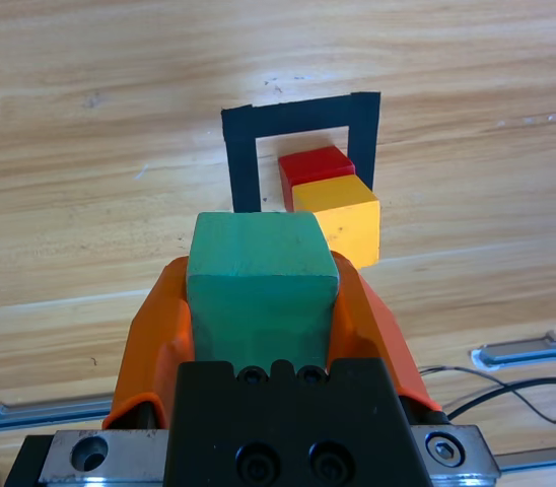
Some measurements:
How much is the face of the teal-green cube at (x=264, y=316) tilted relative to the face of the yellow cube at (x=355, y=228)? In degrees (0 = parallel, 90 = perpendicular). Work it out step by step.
Normal (right, down, forward): [0.09, 0.46, -0.88]
Other normal: [0.18, 0.48, -0.86]
Result: 6°.
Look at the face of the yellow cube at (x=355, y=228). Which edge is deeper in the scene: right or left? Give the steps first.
Normal (right, down, forward): [0.18, 0.48, -0.86]
Result: Right.
